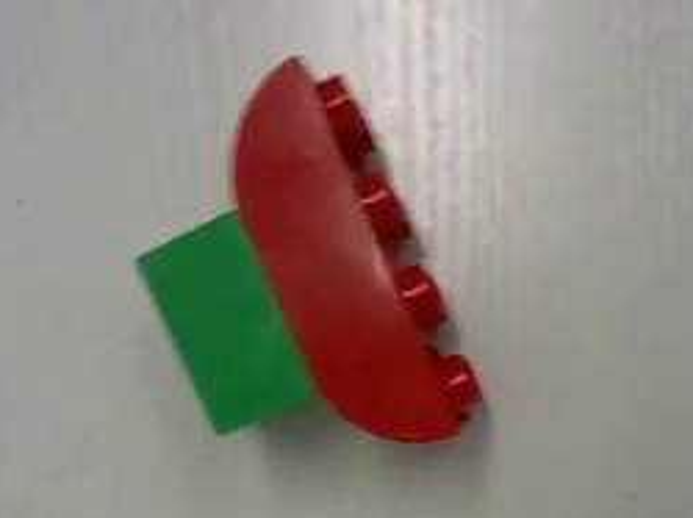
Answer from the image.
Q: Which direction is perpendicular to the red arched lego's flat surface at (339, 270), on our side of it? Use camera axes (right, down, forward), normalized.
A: (-0.13, -0.14, -0.98)
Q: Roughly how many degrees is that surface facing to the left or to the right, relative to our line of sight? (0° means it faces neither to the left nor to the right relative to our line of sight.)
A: 8 degrees left
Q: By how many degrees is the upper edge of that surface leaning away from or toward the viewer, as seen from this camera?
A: 7 degrees away
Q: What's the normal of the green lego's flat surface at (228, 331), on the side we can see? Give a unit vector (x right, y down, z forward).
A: (-0.17, -0.10, -0.98)
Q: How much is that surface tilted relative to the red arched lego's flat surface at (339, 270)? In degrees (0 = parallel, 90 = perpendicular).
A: 3 degrees
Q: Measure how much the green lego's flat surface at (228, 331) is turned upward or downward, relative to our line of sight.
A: 2 degrees up
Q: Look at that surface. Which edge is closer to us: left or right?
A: right
